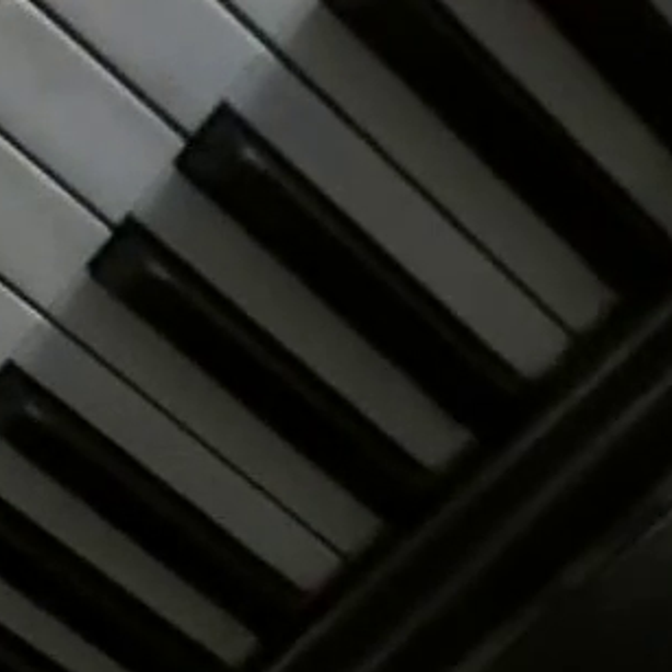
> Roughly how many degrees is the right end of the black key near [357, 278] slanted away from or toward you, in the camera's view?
21° away
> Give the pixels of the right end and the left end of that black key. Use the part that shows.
[515, 420] and [197, 133]
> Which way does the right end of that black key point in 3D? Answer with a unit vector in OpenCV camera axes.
[0.70, 0.61, 0.37]
